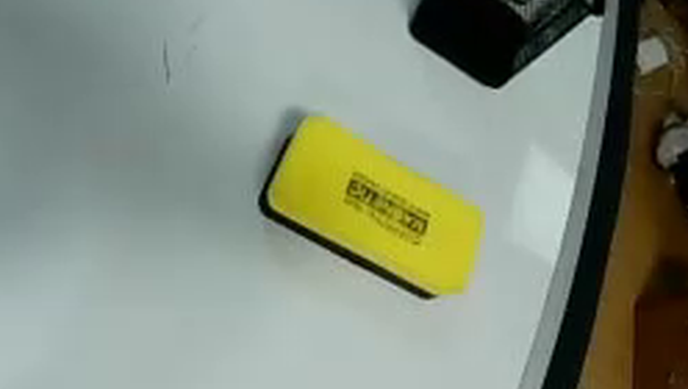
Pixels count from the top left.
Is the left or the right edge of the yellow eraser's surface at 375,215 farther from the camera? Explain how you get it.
Normal (right, down, forward): [0.39, -0.23, -0.89]
Result: Right
